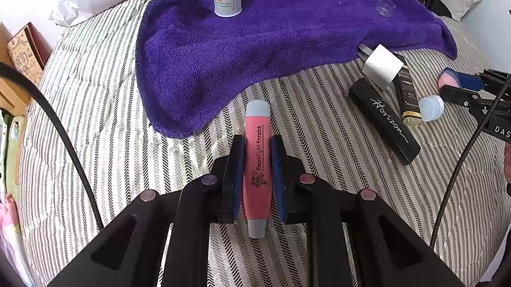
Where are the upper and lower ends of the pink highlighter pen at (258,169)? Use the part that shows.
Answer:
(259,100) and (255,238)
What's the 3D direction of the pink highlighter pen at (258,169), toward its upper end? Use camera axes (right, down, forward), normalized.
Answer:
x=0.03, y=-0.97, z=0.25
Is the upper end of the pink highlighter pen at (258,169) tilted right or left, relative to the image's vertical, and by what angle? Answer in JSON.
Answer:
{"direction": "right", "degrees": 2}
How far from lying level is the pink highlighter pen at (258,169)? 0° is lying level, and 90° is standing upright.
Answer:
4 degrees
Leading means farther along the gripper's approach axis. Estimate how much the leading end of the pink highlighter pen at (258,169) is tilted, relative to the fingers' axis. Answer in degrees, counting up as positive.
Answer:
45
